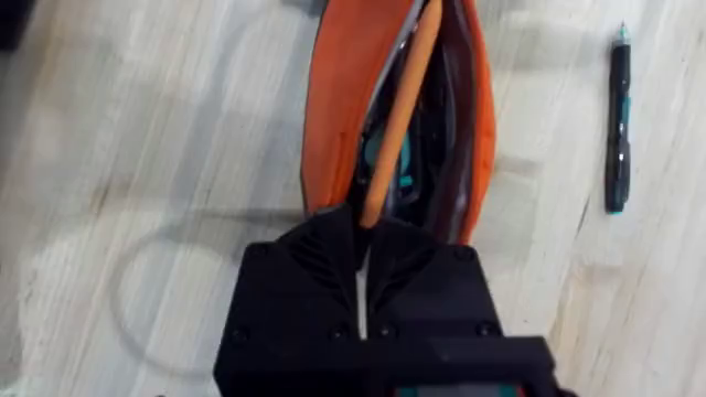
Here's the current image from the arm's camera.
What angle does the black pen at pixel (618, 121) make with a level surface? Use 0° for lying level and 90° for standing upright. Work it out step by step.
Ends: lower (616, 213); upper (621, 24)
Axis, upper to lower (right, down, forward): (-0.01, 1.00, 0.04)
Up: (0.14, 0.04, -0.99)
Result: 0 degrees.
